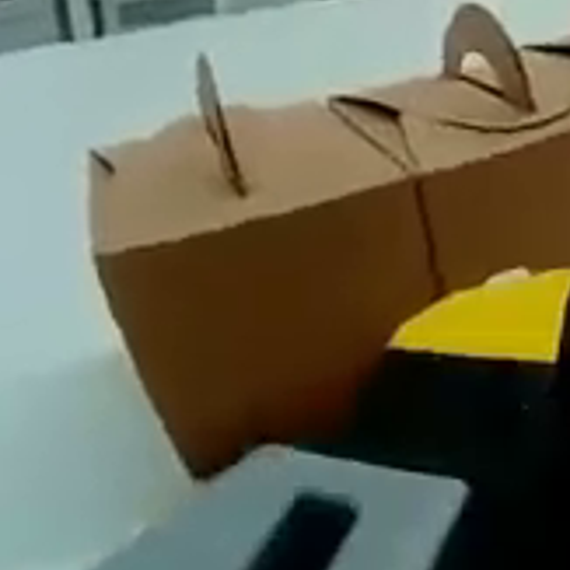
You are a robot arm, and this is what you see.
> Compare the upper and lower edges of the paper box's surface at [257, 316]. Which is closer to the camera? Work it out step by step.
Normal (right, down, forward): x=0.25, y=0.43, z=-0.86
Result: Upper.
